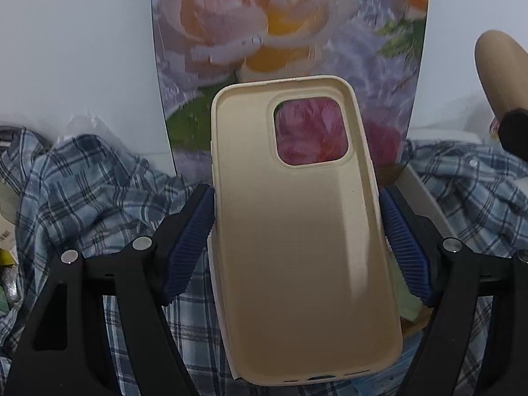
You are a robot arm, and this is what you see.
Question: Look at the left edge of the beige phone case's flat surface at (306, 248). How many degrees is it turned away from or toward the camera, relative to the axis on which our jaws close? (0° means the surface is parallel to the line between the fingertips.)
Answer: Toward by 2°

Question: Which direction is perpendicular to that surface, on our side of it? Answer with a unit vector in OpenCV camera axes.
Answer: (-0.07, -0.25, -0.96)

